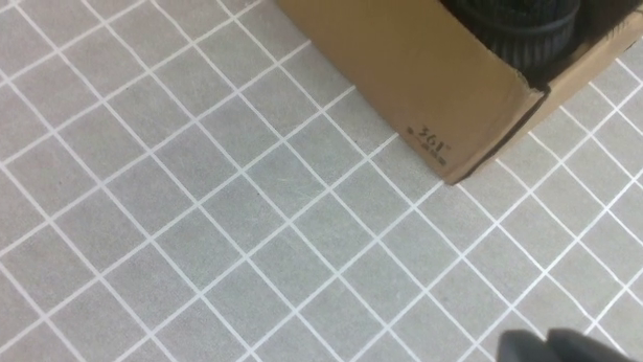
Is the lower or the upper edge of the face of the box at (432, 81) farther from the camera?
Lower

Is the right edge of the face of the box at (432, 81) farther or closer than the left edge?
Closer

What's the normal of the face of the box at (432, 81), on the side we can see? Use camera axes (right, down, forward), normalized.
[-0.69, 0.58, -0.44]

